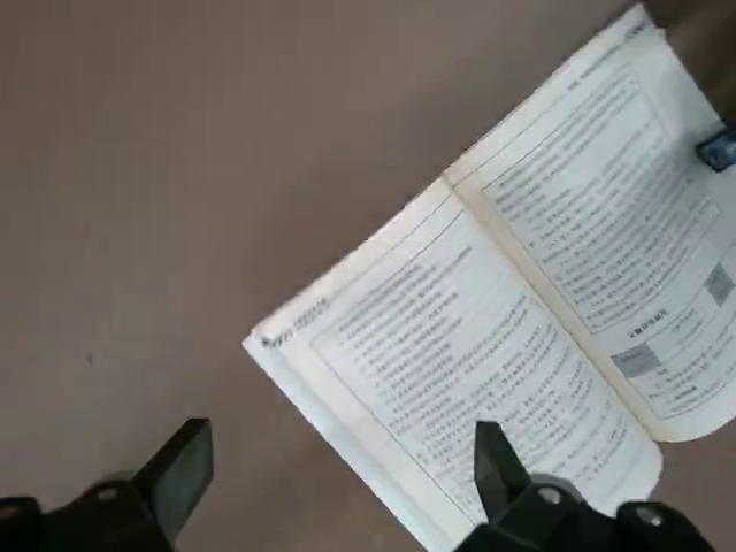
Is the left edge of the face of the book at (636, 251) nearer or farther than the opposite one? Nearer
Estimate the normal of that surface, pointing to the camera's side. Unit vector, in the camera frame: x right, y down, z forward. [0.15, 0.03, -0.99]
